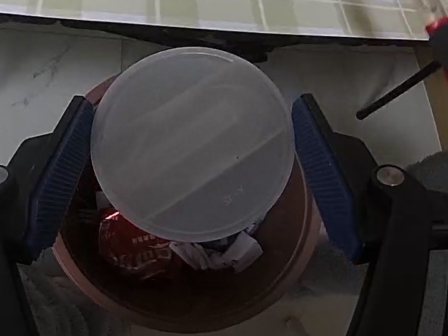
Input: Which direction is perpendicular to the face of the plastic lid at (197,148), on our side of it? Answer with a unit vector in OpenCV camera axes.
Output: x=0.12, y=-0.07, z=-0.99
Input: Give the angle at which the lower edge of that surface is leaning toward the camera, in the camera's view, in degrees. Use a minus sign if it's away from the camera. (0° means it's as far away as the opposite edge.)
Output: 7
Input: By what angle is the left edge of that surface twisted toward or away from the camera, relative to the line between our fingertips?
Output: 1 deg toward the camera
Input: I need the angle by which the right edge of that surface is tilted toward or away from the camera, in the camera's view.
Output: 3 deg away from the camera
